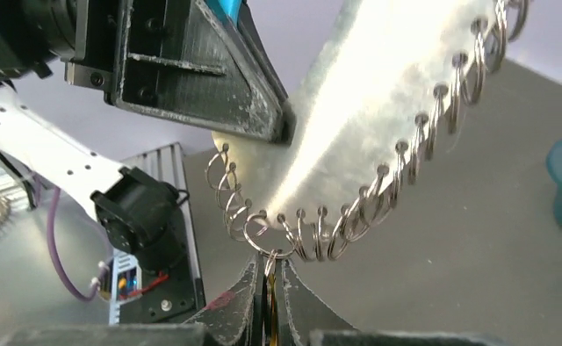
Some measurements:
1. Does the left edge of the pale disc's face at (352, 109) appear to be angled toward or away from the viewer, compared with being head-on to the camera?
Away from the viewer.
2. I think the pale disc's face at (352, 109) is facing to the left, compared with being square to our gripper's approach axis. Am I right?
Yep.
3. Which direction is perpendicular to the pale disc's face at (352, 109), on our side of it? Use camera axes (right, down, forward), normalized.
[-0.41, 0.07, -0.91]
